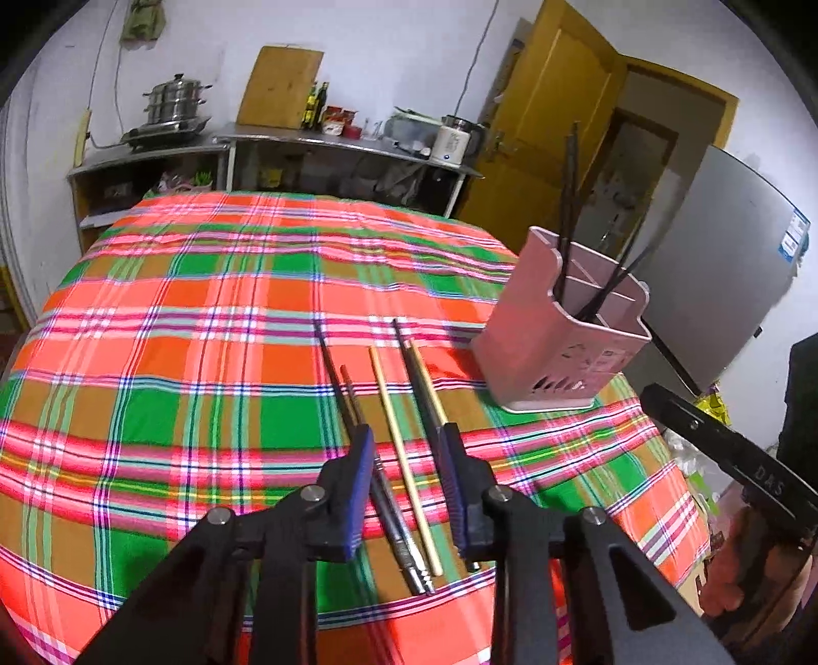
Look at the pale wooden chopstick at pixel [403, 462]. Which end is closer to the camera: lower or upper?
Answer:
Lower
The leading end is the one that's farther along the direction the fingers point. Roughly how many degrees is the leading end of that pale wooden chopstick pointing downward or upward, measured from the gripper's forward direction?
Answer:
Up by 34°
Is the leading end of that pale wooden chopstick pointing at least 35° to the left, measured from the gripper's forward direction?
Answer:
No
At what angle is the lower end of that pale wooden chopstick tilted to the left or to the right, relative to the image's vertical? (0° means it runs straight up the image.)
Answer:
Right by 17°
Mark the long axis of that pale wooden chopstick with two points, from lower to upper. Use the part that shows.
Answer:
[439, 576] and [371, 346]
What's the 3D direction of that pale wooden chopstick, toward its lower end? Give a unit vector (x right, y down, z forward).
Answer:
x=0.27, y=0.69, z=-0.67
